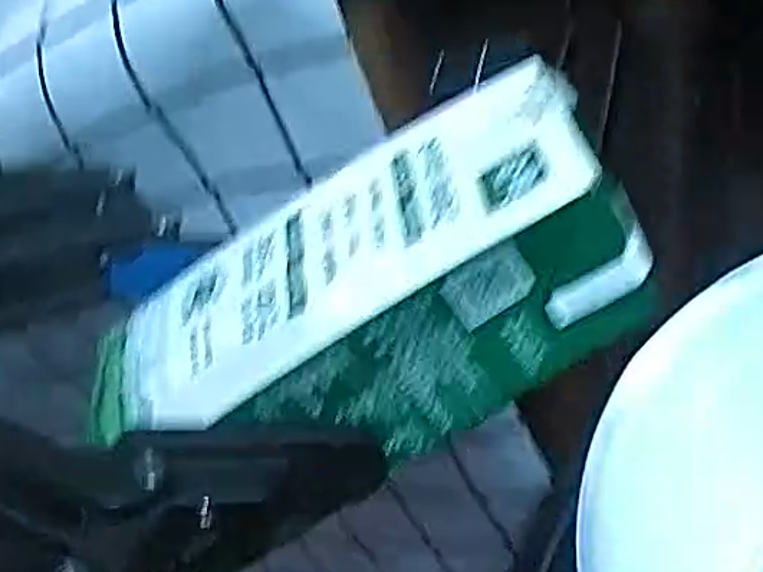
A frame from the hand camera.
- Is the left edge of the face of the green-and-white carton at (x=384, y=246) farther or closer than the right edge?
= farther
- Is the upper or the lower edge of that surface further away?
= upper
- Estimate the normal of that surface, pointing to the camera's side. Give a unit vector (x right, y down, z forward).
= [-0.53, -0.64, -0.56]
